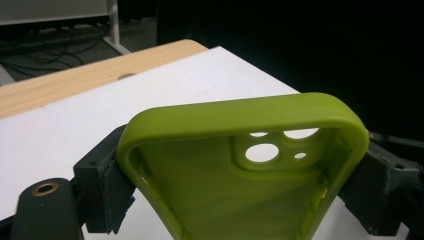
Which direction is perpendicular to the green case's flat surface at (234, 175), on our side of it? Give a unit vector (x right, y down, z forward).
x=0.00, y=0.62, z=-0.78
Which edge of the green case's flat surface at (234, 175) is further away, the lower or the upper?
the lower edge
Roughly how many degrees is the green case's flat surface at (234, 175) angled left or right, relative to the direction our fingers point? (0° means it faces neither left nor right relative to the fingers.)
0°
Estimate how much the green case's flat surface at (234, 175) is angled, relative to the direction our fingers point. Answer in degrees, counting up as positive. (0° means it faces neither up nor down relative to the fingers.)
-20
